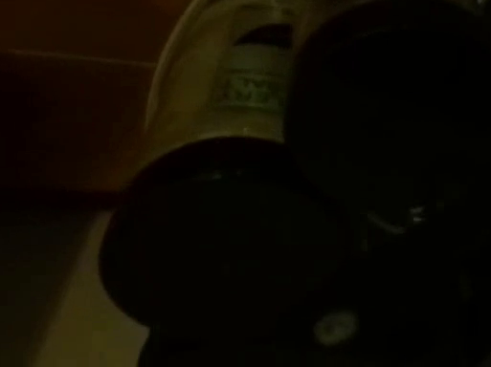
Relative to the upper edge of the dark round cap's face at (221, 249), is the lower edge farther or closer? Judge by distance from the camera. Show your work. Normal (right, down, forward): (-0.04, 0.57, -0.82)
Result: farther
